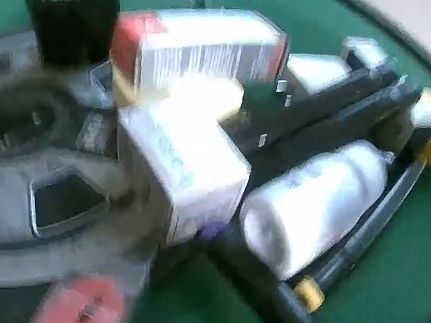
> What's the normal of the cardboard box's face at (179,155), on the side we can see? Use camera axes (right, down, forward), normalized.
x=0.21, y=-0.67, z=-0.71
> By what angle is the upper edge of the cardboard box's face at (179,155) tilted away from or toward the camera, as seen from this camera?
Away from the camera by 44°
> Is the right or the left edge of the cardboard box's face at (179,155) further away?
The right edge
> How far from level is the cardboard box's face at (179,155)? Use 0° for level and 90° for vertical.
2°
